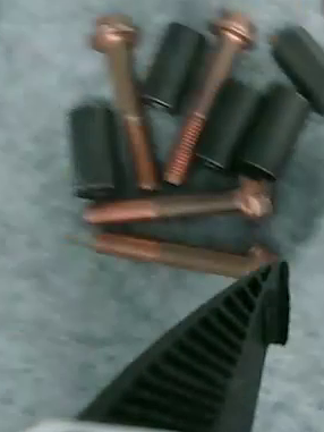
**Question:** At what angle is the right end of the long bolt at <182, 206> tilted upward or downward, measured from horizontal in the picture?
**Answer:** up by 5 degrees

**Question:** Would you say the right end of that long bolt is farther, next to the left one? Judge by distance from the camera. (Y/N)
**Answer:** N

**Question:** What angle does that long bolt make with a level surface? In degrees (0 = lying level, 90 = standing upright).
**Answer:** 4 degrees

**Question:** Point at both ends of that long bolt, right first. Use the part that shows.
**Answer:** <271, 198> and <83, 215>

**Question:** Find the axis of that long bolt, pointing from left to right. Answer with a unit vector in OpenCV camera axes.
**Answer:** x=0.91, y=-0.08, z=-0.40

